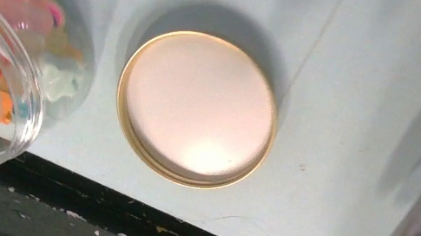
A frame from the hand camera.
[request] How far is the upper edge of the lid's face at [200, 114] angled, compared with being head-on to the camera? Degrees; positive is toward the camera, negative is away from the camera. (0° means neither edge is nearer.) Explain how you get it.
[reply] Normal (right, down, forward): (-0.24, 0.32, -0.92)
Result: 19
